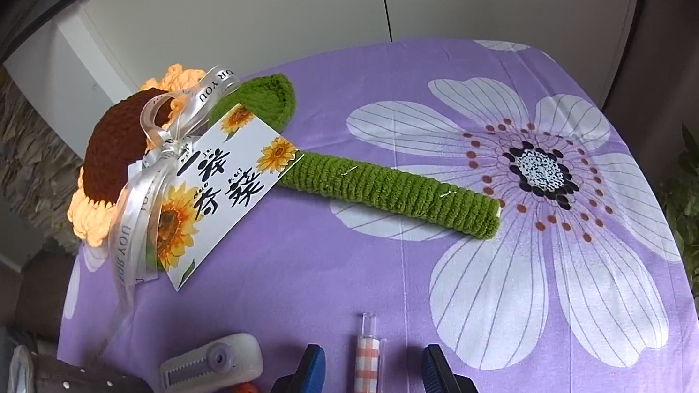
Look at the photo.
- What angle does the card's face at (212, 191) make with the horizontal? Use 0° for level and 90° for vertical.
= 10 degrees
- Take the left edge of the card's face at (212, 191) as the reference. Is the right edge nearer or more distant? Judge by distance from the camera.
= nearer
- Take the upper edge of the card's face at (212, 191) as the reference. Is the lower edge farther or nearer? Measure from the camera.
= nearer
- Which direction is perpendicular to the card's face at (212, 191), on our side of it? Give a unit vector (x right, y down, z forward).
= x=-0.19, y=-0.46, z=-0.87
